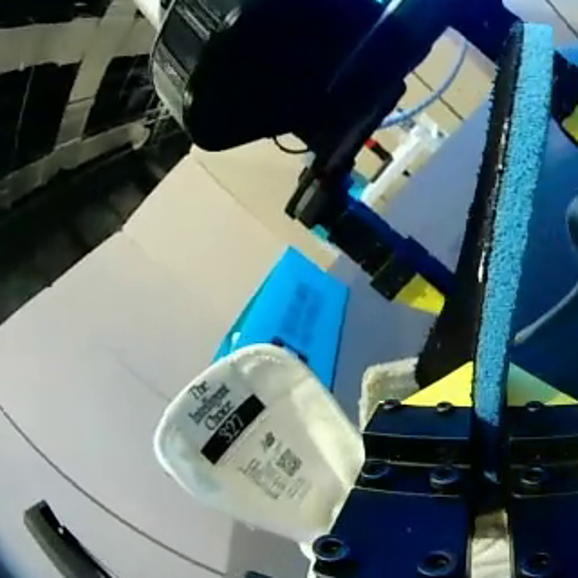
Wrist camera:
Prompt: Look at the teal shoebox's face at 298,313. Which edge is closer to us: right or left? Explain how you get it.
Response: Normal (right, down, forward): [0.53, -0.64, -0.56]
Result: Left.

